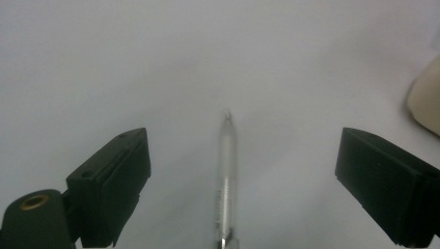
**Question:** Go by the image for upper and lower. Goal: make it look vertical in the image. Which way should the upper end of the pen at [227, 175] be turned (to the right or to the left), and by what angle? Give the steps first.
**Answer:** Ends: upper [228, 111]; lower [225, 248]
Result: Turn it 1 deg left.

